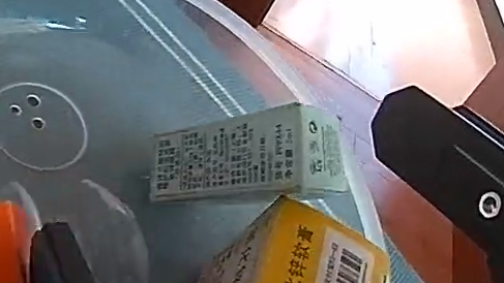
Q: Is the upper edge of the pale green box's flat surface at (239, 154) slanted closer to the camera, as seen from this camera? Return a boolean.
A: false
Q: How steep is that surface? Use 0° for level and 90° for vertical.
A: 74°
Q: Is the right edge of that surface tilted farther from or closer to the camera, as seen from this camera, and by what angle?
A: closer by 36°
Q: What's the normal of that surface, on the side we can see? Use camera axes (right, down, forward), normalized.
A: [-0.57, -0.15, -0.81]
